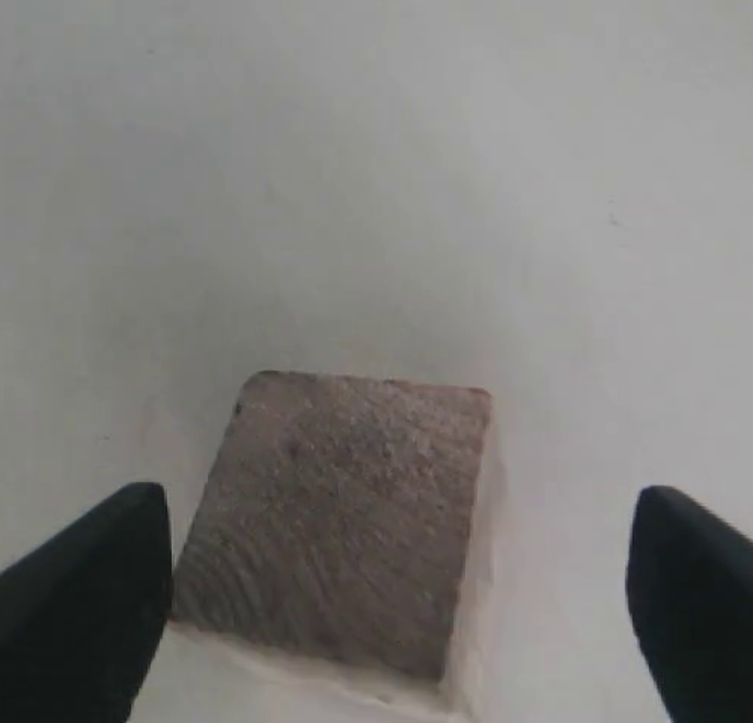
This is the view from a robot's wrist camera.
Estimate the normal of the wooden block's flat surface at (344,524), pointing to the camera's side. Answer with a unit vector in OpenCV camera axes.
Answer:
x=-0.08, y=-0.56, z=-0.83
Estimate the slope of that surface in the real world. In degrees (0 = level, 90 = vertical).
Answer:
4 deg
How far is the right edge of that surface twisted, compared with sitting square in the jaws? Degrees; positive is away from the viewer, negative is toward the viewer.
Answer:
-5
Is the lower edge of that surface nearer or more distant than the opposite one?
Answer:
nearer
